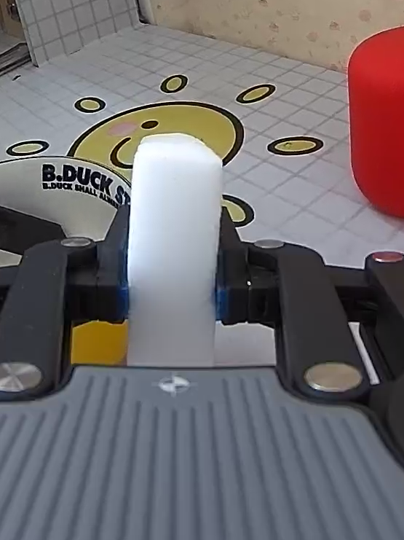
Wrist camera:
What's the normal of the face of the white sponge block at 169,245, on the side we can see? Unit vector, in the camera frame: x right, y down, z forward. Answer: (0.04, 0.18, -0.98)
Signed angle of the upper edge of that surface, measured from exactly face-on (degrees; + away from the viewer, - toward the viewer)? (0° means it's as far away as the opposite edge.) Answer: -8
